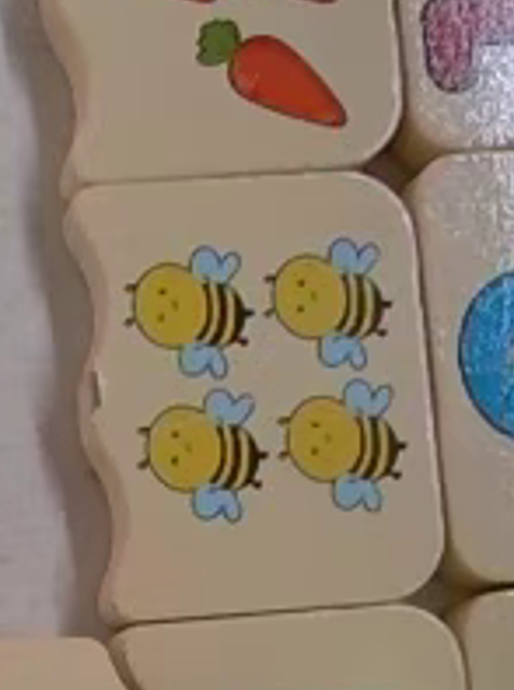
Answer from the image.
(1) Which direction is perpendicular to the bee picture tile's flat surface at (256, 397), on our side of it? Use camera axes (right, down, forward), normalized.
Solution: x=0.29, y=-0.30, z=-0.91
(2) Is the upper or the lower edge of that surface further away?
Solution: Upper
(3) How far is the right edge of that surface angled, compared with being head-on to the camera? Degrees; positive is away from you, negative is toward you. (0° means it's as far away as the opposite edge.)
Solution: 18
